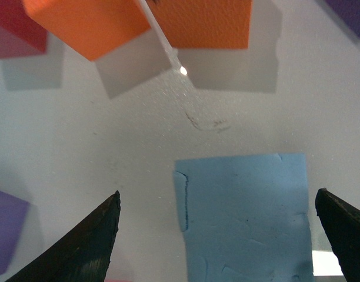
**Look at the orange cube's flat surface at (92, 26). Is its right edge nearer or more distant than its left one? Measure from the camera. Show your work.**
Normal (right, down, forward): (0.39, 0.90, -0.19)
Result: More distant.

